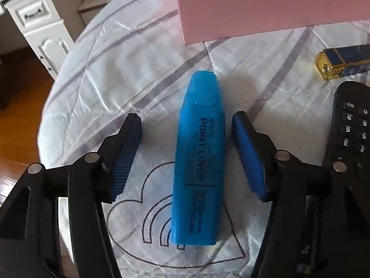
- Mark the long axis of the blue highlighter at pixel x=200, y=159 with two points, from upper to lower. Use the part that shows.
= x=204, y=71 and x=193, y=245
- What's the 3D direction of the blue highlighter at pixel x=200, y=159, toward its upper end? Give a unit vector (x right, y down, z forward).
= x=0.08, y=-0.95, z=0.30
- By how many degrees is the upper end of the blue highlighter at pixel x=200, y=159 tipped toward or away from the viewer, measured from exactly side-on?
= 14° away from the viewer
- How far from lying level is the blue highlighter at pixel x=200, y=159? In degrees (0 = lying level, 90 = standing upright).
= 6°
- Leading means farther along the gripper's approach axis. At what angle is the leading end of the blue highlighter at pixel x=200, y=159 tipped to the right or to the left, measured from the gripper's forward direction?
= 6° to the right
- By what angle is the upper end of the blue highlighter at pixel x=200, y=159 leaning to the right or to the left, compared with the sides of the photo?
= 4° to the right
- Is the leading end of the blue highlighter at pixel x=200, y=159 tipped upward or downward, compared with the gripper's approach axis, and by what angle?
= 37° upward
